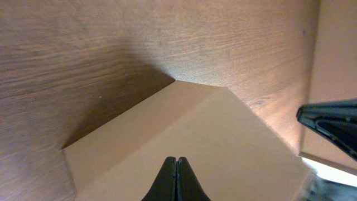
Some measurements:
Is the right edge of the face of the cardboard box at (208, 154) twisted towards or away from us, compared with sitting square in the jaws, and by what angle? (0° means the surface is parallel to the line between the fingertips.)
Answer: Towards by 1°
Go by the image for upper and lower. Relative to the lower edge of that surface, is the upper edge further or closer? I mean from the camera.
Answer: Further
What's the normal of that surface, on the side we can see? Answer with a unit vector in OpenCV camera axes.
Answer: x=0.00, y=-0.65, z=-0.76
